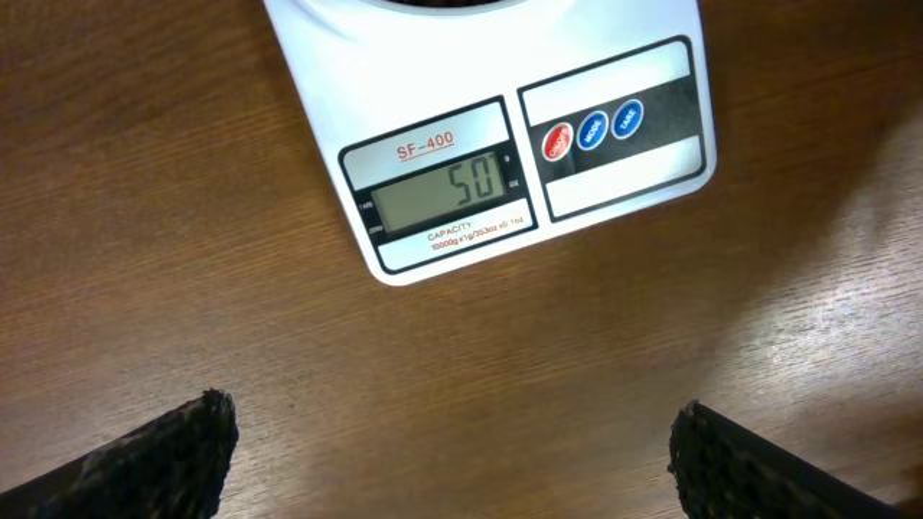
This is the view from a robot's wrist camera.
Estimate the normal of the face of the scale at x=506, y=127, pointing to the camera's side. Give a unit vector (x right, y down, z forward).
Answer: x=0.06, y=0.32, z=-0.95
